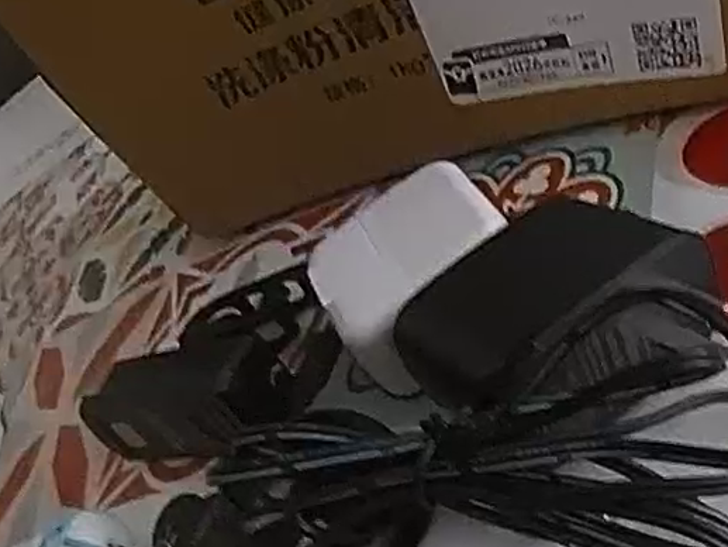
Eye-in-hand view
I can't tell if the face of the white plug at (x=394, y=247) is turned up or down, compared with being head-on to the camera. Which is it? Up.
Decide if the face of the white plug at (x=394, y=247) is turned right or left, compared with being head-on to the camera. Left.
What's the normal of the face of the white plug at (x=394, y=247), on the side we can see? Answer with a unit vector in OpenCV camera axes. [-0.50, -0.63, -0.59]
